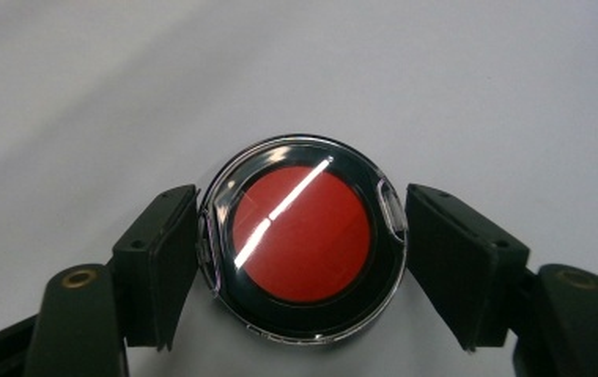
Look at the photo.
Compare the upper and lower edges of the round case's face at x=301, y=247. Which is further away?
Upper.
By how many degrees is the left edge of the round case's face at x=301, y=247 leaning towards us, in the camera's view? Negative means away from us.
7
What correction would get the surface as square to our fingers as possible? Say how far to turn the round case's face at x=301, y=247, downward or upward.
Turn it down by 37 degrees.
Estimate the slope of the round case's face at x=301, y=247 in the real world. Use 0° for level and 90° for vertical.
3 degrees.
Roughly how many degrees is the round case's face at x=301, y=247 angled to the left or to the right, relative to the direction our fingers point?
Right by 2 degrees.
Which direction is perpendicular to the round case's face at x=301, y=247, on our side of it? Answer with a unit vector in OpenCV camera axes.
(0.12, -0.32, -0.94)
